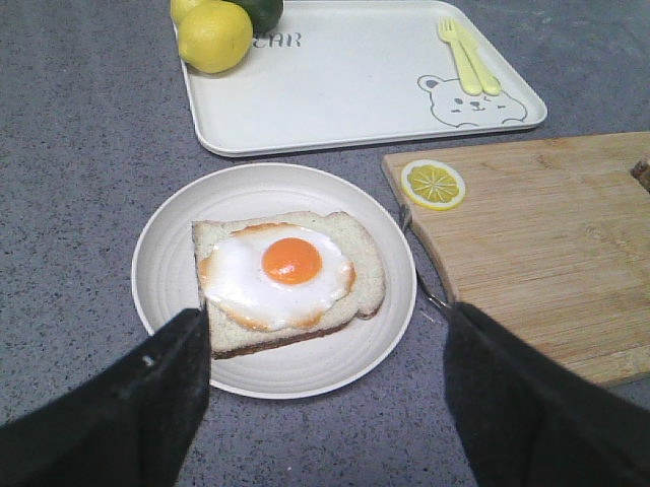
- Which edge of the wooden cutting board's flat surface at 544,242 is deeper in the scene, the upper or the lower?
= upper
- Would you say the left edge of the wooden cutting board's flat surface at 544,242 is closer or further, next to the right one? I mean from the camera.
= closer
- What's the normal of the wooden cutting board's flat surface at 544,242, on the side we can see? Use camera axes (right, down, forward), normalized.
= x=0.15, y=-0.60, z=-0.79
